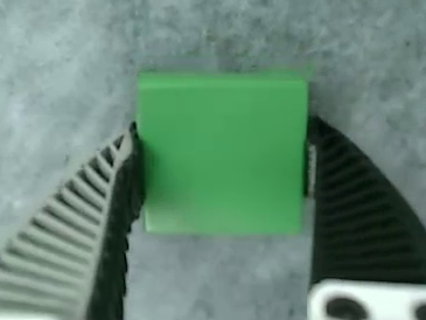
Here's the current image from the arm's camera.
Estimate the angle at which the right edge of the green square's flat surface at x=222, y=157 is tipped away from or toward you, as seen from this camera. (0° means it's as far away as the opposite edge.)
Toward me by 1 degree
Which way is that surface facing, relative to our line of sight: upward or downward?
Downward
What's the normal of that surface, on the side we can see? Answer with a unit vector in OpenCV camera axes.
[-0.04, 0.37, -0.93]
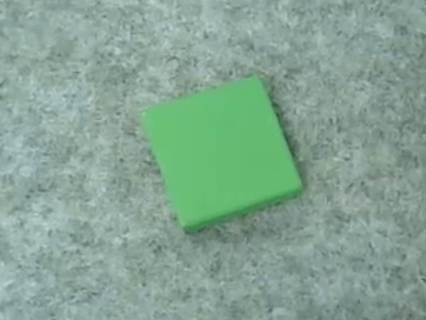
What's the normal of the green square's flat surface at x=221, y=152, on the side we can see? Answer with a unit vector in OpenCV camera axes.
[-0.06, -0.35, -0.93]
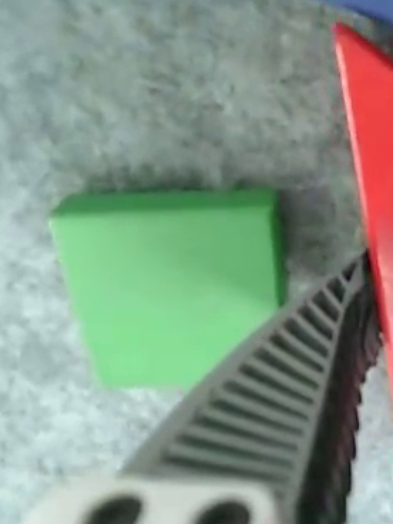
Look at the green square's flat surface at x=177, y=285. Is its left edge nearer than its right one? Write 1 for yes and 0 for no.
0
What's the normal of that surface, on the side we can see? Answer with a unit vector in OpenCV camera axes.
[-0.20, 0.52, -0.83]
